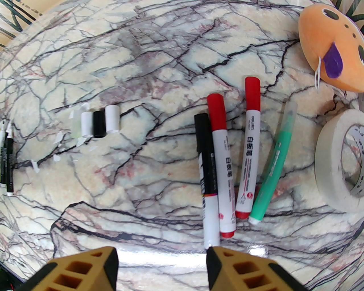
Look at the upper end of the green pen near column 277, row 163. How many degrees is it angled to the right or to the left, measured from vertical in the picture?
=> right by 18 deg
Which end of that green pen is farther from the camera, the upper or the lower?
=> upper
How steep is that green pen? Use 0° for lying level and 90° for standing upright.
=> 1 deg
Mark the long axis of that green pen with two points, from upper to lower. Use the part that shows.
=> column 292, row 100 and column 252, row 224
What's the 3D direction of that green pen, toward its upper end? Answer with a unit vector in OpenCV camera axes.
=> [0.38, -0.92, 0.09]
